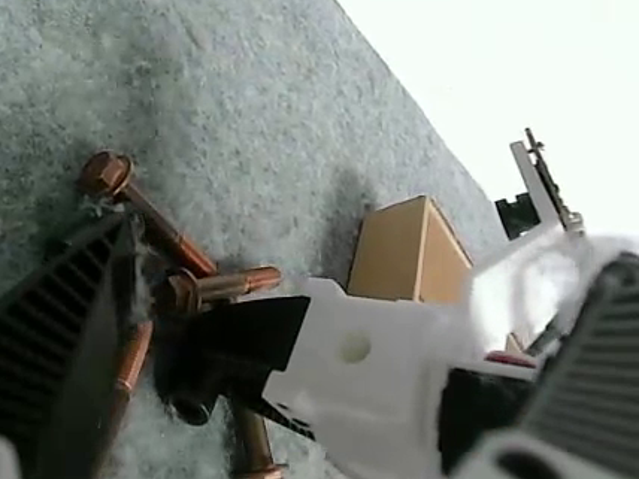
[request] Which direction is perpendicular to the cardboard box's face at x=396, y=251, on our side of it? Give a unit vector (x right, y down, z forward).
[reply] (-0.49, -0.73, -0.48)
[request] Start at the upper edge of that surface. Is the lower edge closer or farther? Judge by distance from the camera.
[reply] Closer
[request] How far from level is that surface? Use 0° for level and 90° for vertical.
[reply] 89°
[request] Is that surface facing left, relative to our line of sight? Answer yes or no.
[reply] Yes
